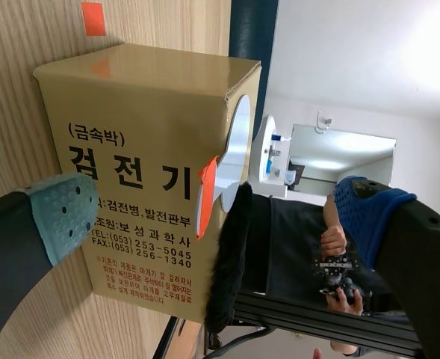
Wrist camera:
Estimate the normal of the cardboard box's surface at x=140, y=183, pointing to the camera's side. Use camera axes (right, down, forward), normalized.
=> [-0.29, 0.49, -0.82]
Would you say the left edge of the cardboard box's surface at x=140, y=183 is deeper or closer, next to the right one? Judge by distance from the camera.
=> deeper
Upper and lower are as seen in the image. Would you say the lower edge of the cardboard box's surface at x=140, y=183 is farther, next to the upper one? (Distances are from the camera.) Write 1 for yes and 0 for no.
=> 1
